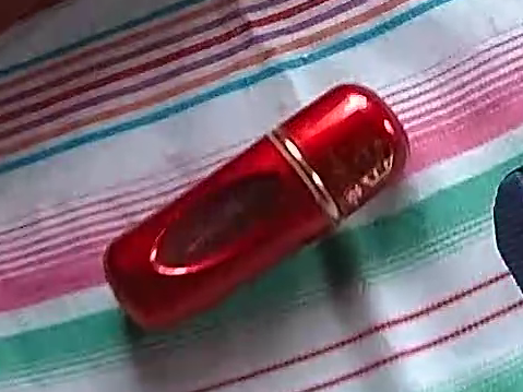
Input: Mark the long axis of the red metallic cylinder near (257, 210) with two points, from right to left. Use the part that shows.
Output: (391, 109) and (119, 303)
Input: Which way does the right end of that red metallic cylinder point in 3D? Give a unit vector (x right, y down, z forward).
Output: x=0.81, y=-0.59, z=0.00
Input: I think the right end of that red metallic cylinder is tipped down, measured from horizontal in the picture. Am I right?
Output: No
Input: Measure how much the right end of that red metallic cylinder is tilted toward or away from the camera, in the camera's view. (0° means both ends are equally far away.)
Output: 1° toward
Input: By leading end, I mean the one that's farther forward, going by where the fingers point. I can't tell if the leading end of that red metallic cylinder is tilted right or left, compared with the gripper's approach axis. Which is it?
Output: Right
